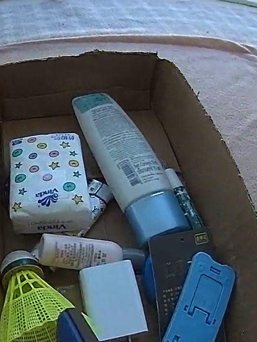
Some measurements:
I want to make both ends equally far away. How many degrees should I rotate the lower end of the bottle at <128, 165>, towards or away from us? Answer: turn it 30° away from us
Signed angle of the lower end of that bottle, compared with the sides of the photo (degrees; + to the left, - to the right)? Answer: -30
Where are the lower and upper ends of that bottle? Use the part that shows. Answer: <168, 241> and <82, 93>
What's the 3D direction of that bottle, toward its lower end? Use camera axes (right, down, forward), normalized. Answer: (0.45, 0.77, -0.45)
